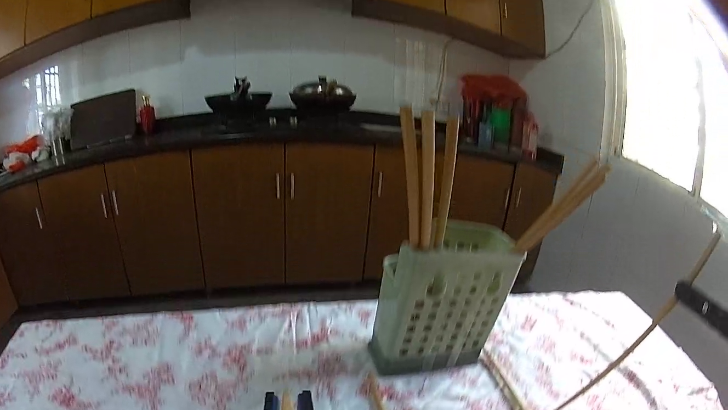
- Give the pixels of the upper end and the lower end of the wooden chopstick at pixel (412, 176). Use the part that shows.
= (406, 106) and (414, 247)
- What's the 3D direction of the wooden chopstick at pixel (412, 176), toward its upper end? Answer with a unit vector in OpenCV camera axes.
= x=-0.12, y=-0.76, z=-0.64
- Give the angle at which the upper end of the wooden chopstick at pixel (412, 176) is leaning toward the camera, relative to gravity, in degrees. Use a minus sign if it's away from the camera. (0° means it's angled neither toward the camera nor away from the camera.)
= 26
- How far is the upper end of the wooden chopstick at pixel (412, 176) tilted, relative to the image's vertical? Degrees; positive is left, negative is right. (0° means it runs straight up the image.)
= 3
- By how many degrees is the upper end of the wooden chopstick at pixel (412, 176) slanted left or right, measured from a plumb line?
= 10 degrees left
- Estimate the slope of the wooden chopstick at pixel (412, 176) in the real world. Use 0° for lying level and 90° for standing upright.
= 63 degrees
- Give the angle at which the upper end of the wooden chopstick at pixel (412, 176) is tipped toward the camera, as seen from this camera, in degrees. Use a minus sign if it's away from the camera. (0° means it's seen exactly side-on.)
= 38
